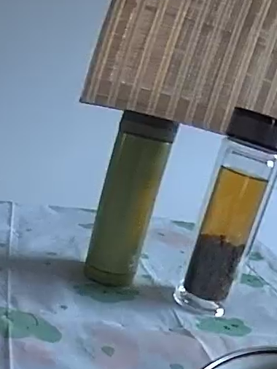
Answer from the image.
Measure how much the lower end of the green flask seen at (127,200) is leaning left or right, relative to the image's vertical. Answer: Left by 14 deg
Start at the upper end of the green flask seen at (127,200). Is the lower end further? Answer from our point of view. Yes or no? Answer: Yes
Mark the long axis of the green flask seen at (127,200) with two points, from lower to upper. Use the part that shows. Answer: (108,285) and (150,115)
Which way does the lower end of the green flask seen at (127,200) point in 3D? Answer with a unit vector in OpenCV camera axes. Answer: (-0.23, 0.96, 0.16)
